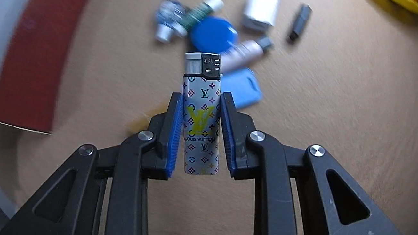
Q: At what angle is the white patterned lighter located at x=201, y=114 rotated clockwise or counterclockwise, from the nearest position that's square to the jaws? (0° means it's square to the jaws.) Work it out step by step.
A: Ends: upper x=201, y=52; lower x=201, y=175
Axis, lower to upper (right, down, forward): (0.00, -0.96, -0.27)
Fingers: (-0.04, -0.58, 0.81)
Result: 0°
